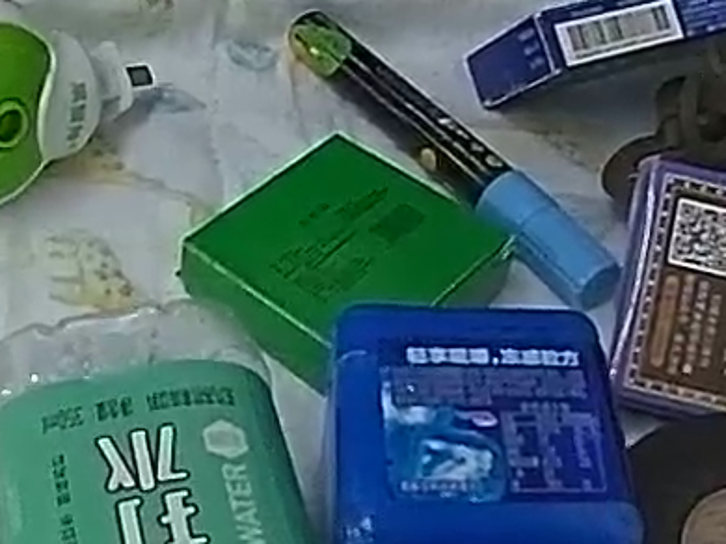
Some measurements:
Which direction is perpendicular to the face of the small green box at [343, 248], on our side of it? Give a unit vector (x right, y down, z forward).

x=0.06, y=-0.69, z=-0.72

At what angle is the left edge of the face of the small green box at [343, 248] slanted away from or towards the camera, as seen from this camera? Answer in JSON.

{"direction": "towards", "degrees": 4}

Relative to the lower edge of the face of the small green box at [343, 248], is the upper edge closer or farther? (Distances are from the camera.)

farther

